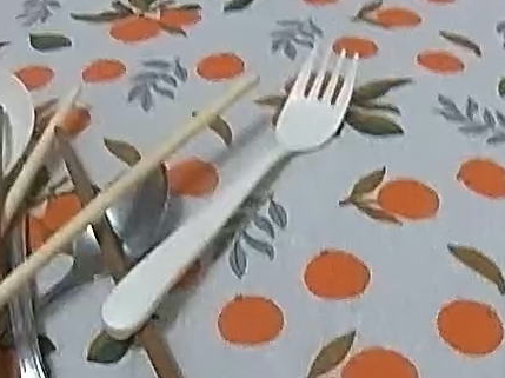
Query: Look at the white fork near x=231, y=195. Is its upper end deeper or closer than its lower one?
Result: Deeper.
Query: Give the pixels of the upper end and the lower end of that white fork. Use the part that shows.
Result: x=359, y=63 and x=106, y=330
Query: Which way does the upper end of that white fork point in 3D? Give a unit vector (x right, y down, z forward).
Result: (0.48, -0.53, 0.70)
